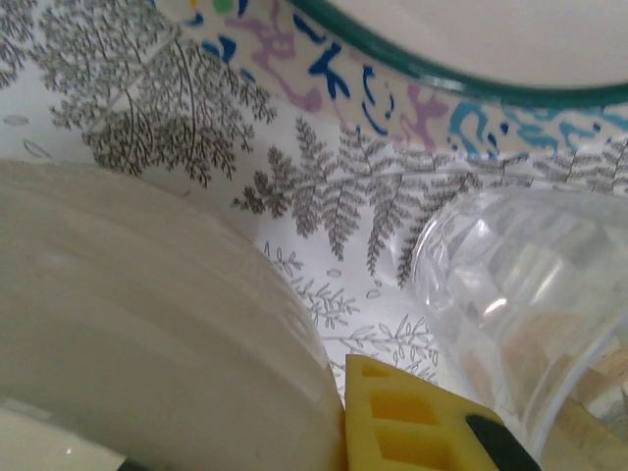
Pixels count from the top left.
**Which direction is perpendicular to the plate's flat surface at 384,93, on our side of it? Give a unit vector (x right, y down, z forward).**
x=0.13, y=0.34, z=-0.93

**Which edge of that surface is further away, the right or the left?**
Right.

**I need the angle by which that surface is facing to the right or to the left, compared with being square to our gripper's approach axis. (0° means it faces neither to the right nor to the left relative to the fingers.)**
8 degrees right.

